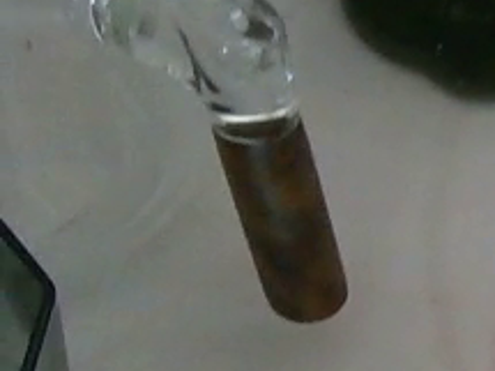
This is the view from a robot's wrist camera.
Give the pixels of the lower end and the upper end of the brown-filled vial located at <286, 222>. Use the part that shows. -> <318, 320> and <251, 117>
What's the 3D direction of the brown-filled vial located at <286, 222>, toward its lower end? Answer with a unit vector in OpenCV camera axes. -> x=0.22, y=0.78, z=0.58
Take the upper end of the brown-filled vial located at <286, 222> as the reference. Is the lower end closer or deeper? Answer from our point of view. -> deeper
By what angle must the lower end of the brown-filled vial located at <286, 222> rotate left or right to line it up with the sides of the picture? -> turn it 18° left
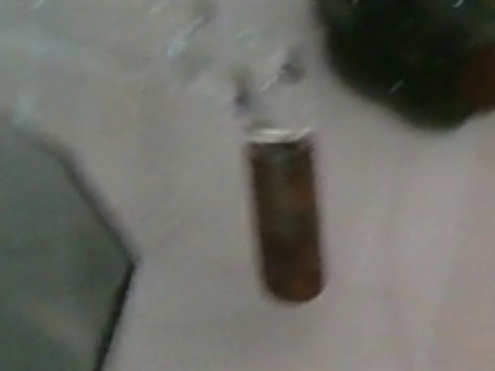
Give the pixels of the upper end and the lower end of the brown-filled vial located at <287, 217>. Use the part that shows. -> <277, 130> and <296, 302>
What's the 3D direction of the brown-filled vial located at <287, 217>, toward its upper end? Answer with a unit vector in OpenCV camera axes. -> x=-0.09, y=-0.82, z=-0.56
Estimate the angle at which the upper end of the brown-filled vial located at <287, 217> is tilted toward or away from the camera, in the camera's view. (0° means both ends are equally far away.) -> 36° toward the camera
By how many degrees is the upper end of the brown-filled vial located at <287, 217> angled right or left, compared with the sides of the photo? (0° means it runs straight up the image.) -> 7° left
